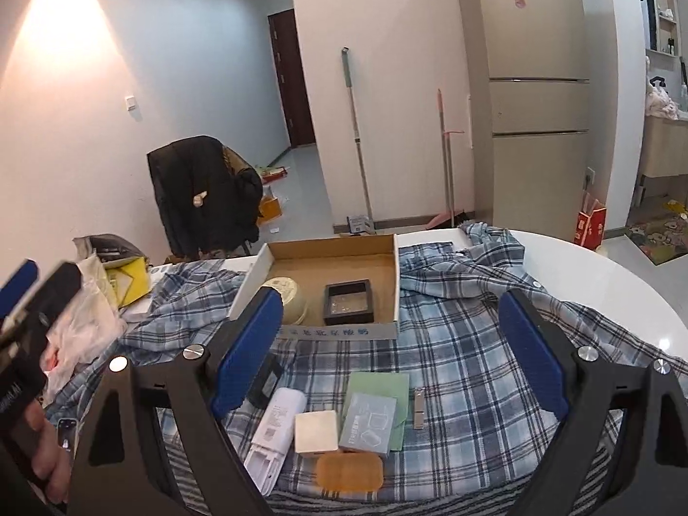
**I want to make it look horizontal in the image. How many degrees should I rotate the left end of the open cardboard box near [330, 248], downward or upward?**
turn it upward by 4°

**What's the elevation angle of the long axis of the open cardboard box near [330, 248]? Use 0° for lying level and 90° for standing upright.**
1°

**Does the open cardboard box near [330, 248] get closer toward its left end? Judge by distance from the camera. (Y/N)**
N

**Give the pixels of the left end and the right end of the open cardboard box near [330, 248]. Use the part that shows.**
[267, 252] and [394, 243]

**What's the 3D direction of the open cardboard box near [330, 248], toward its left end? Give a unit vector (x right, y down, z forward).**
[-0.97, 0.07, 0.25]

